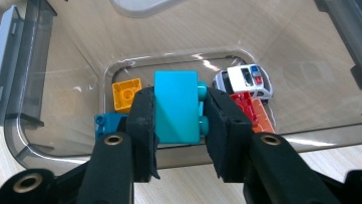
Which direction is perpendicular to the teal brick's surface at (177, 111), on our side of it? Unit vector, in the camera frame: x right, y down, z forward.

x=0.03, y=-0.27, z=-0.96

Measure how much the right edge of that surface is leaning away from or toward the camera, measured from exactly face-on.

Away from the camera by 1 degree

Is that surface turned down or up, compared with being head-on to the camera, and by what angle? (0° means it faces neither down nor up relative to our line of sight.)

Up by 13 degrees

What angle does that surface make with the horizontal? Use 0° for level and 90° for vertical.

5 degrees

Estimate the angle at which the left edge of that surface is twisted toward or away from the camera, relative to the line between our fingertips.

Away from the camera by 4 degrees

